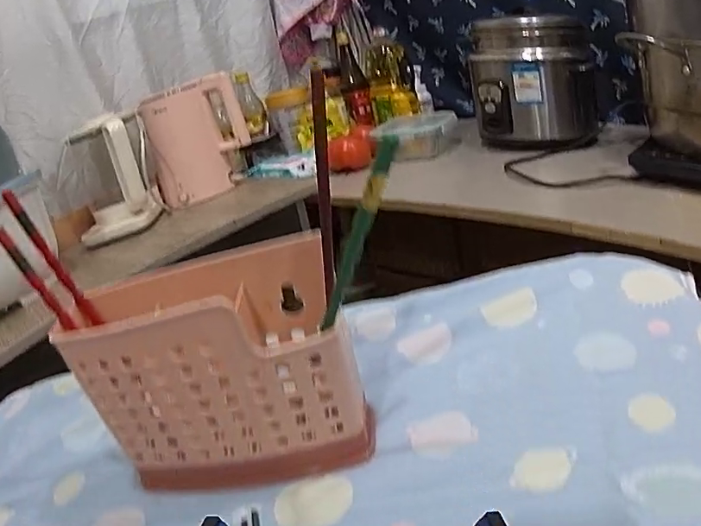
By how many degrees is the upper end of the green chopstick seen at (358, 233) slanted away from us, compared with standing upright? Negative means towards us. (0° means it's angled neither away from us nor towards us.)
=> -12
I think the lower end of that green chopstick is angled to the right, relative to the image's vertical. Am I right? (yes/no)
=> No.
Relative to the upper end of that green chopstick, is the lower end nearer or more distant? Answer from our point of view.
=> More distant.
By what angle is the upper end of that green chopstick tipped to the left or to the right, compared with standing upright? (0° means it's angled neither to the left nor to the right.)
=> 29 degrees right.
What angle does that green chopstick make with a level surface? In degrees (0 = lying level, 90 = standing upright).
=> 59 degrees.
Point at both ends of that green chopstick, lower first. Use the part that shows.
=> (325, 332) and (393, 136)
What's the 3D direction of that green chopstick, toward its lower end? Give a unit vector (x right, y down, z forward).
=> (-0.28, 0.81, 0.51)
